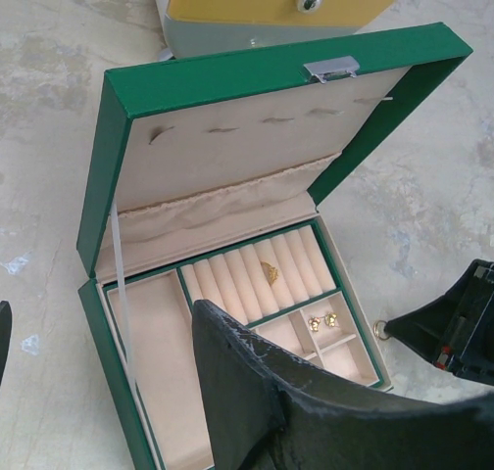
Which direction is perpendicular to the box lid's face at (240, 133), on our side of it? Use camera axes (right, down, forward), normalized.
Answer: [0.49, 0.82, -0.29]
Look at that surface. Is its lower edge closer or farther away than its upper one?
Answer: Farther away
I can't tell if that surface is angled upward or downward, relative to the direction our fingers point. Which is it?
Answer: Down
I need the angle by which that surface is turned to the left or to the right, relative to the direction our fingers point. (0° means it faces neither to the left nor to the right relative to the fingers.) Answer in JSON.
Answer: {"direction": "right", "degrees": 24}
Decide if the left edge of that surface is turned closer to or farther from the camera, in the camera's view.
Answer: Closer
